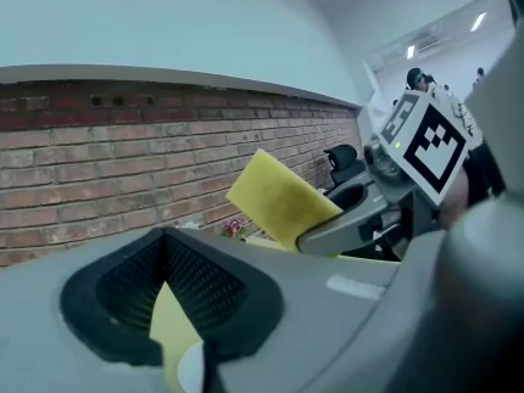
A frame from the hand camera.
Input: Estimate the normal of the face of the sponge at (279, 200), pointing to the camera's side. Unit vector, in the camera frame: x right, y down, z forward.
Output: (0.00, 0.11, -0.99)
